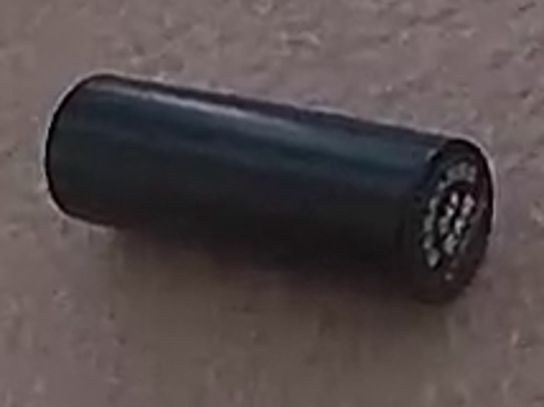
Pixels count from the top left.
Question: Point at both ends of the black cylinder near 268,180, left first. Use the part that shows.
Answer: 46,136 and 492,224

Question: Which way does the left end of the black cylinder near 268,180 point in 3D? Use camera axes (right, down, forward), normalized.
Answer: (-0.77, -0.16, 0.62)

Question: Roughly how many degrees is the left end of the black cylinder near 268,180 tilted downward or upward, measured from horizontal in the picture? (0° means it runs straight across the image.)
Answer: up by 11°

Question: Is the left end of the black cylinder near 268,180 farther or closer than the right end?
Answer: farther

